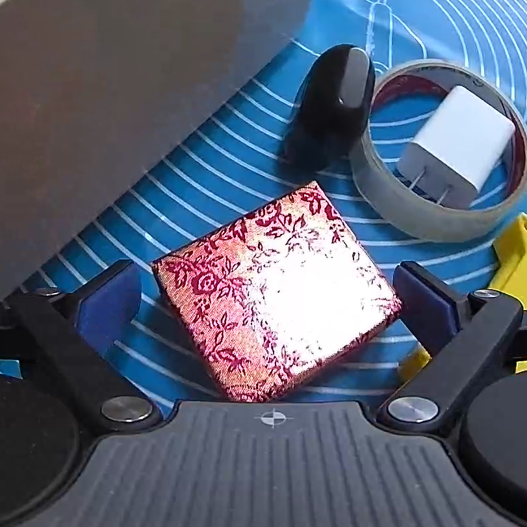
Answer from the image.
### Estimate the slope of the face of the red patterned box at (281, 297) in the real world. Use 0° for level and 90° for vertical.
4 degrees.

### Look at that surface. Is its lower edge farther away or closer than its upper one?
Closer.

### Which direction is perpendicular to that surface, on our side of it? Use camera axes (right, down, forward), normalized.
x=0.07, y=-0.30, z=-0.95

